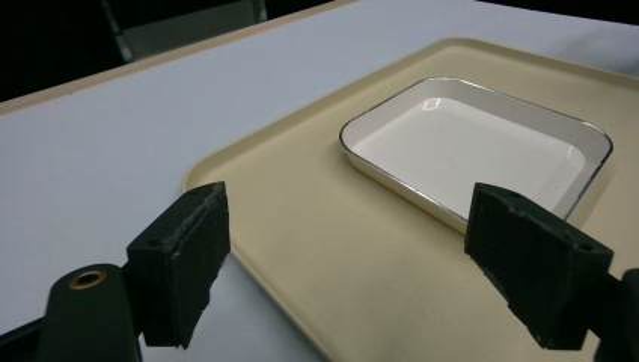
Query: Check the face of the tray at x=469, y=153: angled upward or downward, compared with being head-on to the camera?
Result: Upward.
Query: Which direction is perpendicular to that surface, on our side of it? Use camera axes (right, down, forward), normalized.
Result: x=-0.03, y=-0.72, z=-0.69
